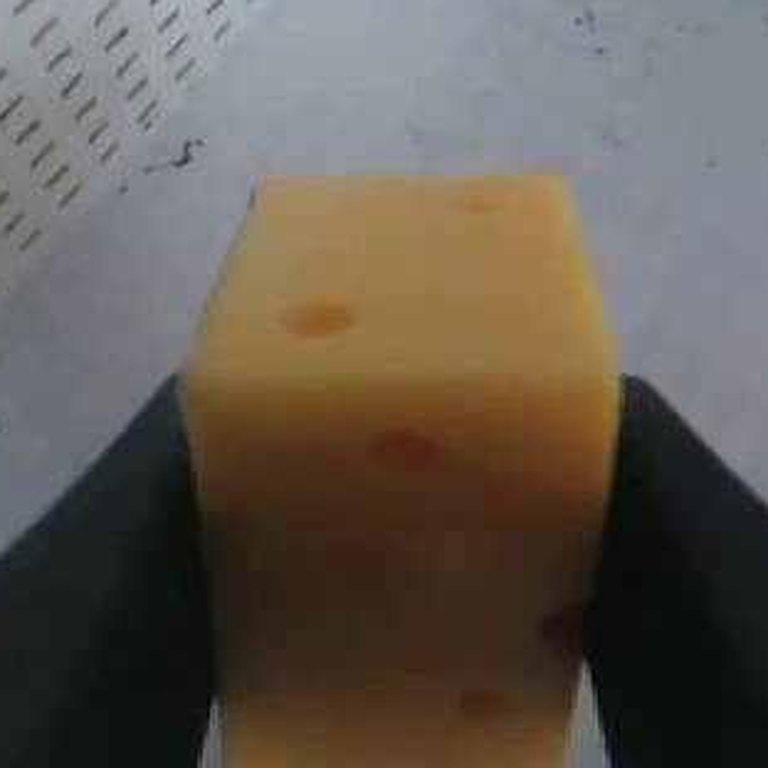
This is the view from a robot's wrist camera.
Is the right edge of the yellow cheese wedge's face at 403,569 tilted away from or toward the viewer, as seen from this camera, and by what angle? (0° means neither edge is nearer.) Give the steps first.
Normal (right, down, forward): (0.02, 0.60, -0.80)
Result: 3 deg away

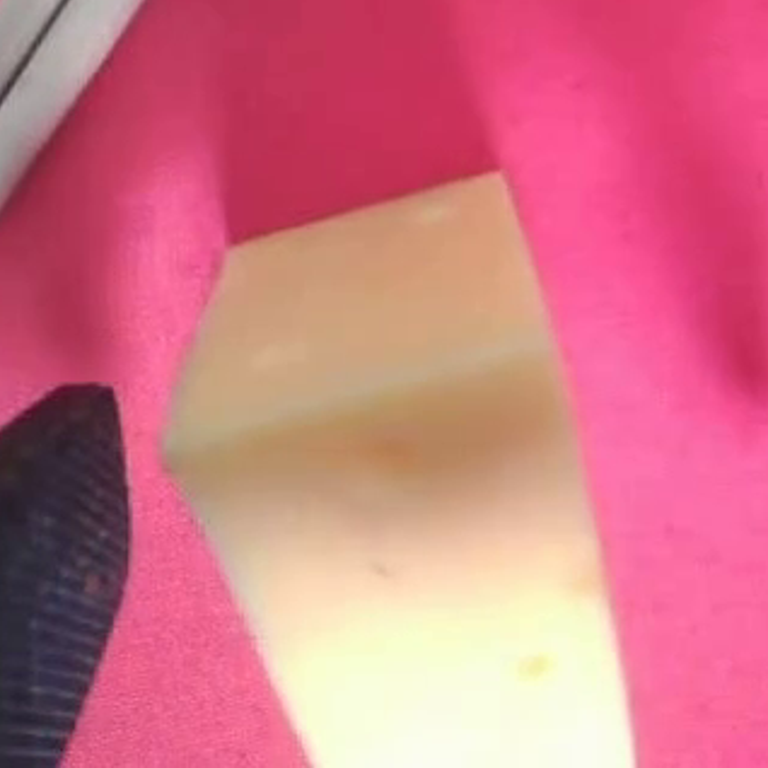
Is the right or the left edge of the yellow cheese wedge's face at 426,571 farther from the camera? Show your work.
Normal (right, down, forward): (0.11, 0.65, -0.75)
Result: right

